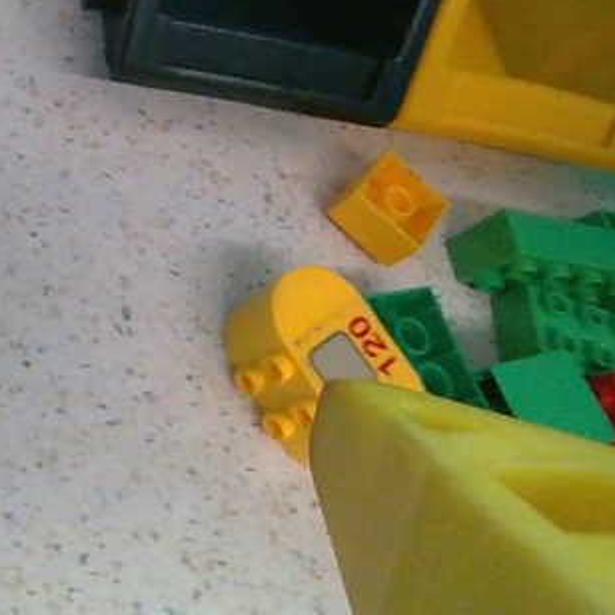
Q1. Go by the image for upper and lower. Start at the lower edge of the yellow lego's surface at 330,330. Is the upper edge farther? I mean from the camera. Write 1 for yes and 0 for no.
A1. 1

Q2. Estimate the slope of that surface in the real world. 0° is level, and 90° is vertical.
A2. 1 deg

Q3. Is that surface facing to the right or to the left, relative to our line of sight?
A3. Right

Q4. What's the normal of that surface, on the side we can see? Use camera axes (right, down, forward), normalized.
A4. x=0.57, y=-0.35, z=-0.75

